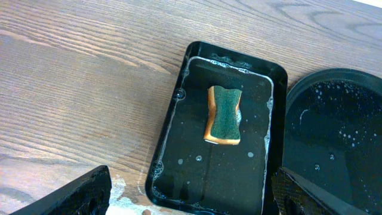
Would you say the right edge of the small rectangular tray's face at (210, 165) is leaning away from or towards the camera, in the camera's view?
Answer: away from the camera
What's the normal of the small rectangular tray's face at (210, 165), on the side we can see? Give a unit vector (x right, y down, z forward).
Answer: (0.13, -0.34, -0.93)
